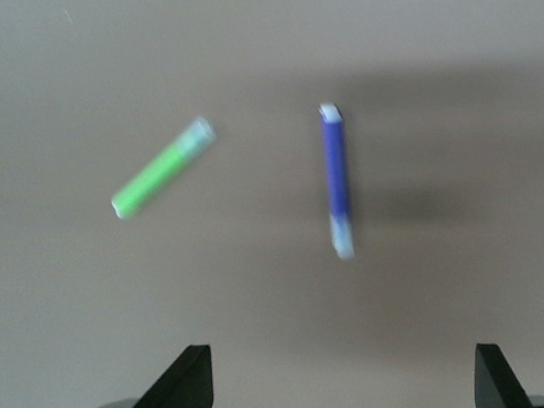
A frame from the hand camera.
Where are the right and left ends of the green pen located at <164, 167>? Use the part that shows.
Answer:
<211, 124> and <114, 213>
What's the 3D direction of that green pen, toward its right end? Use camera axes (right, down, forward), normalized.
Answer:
(0.68, -0.53, -0.51)
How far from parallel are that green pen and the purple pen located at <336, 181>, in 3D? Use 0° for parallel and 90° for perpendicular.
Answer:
53°
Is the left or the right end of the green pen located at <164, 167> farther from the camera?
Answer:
left
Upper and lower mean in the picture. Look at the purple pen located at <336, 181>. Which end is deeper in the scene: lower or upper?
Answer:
lower
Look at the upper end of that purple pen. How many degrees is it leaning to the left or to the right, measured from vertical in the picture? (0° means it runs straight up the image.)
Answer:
left by 4°
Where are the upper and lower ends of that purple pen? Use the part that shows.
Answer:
<331, 102> and <342, 259>
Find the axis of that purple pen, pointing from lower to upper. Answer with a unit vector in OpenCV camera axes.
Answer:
(-0.13, -0.90, -0.42)
